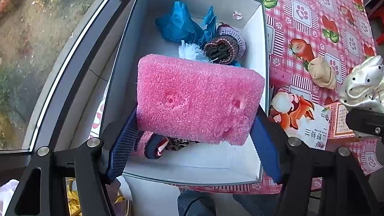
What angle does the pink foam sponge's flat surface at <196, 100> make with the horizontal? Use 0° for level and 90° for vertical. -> 32°
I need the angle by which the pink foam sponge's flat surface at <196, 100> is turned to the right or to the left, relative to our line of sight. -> to the left by 2°
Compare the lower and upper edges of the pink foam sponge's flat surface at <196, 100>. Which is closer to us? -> the upper edge
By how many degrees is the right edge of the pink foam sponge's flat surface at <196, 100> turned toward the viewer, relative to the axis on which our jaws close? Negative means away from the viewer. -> 3
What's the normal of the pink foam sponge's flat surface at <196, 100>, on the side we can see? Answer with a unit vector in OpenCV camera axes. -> x=-0.05, y=0.42, z=-0.91
